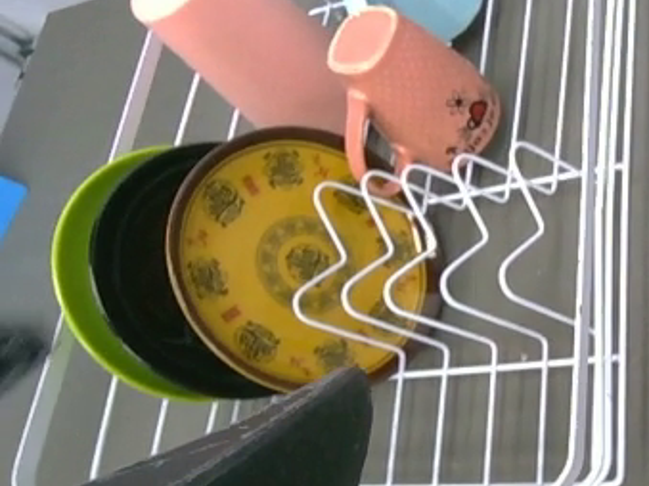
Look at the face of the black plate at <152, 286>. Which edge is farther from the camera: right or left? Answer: The right edge
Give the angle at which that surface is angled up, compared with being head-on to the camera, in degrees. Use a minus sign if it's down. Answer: 12
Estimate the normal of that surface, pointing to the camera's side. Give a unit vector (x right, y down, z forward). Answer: x=0.39, y=-0.25, z=-0.89
